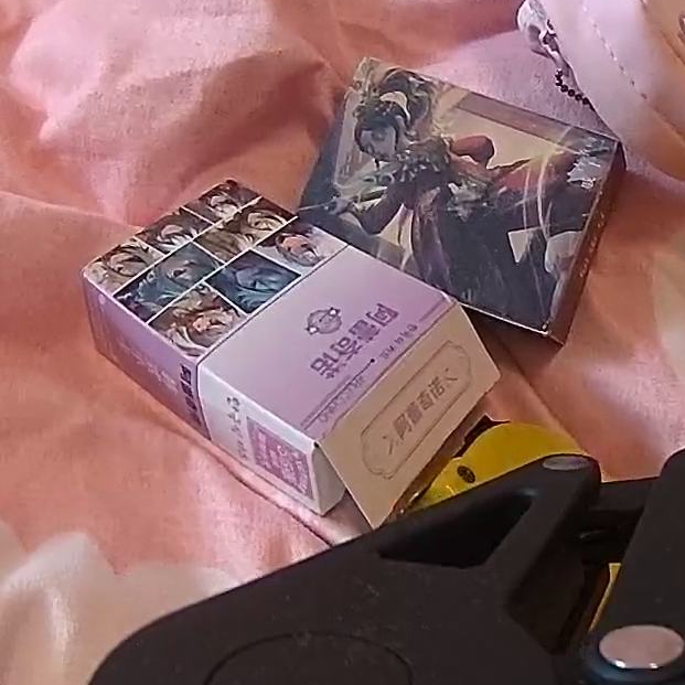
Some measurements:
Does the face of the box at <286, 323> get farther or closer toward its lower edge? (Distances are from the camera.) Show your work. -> Normal (right, down, forward): (0.00, -0.76, -0.65)
Result: Closer.
